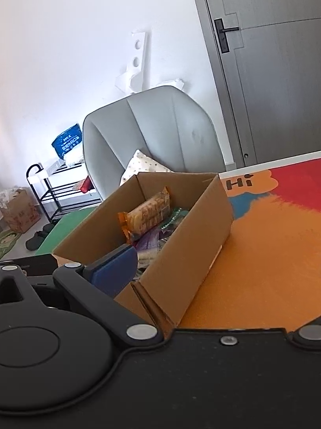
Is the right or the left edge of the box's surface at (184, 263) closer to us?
The left edge.
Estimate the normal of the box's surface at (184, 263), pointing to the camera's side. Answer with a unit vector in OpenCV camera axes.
(0.77, 0.01, -0.64)
